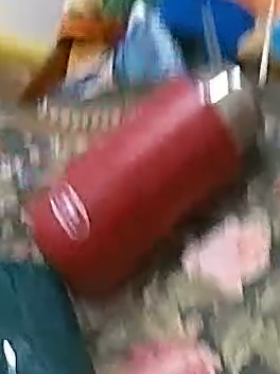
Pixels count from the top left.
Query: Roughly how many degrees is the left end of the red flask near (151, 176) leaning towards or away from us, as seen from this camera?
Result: 7° towards
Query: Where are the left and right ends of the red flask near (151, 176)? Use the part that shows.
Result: (57, 274) and (252, 86)
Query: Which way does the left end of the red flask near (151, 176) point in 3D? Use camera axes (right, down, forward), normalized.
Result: x=-0.75, y=0.66, z=-0.09
